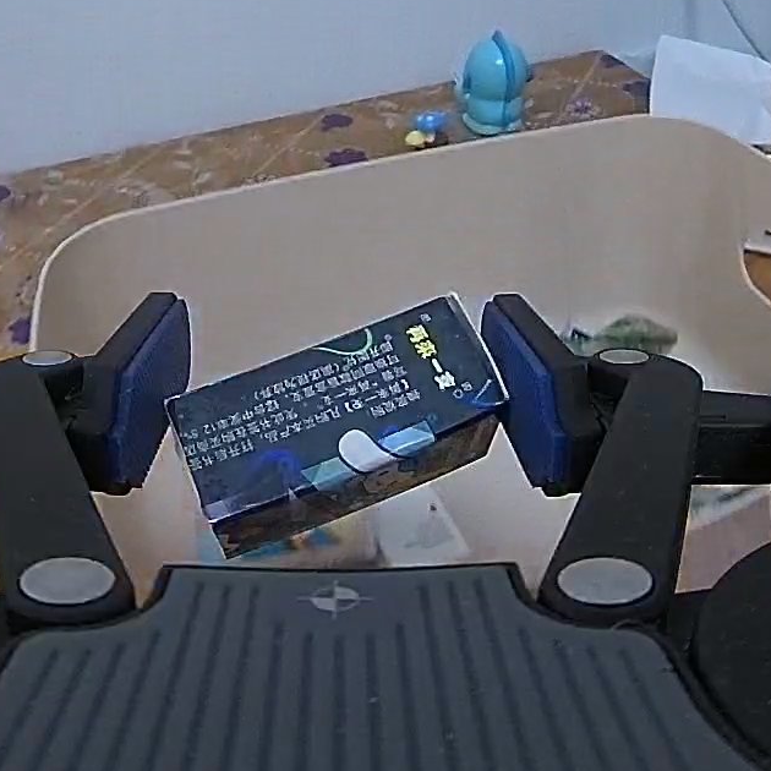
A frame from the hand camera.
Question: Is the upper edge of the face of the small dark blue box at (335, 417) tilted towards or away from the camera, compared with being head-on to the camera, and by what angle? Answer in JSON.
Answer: {"direction": "away", "degrees": 21}

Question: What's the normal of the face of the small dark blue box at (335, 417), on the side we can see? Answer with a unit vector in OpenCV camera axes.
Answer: [0.00, -0.38, -0.92]

